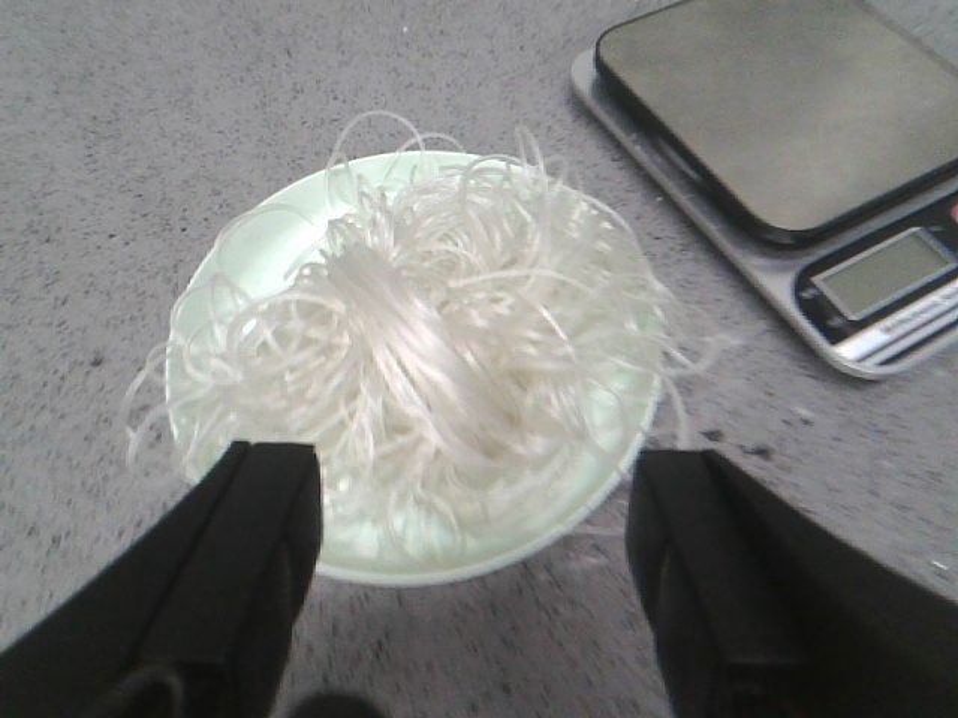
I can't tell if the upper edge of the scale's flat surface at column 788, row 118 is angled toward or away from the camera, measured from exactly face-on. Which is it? Away from the camera
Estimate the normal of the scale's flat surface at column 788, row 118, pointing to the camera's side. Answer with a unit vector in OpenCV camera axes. [-0.01, -0.50, -0.86]
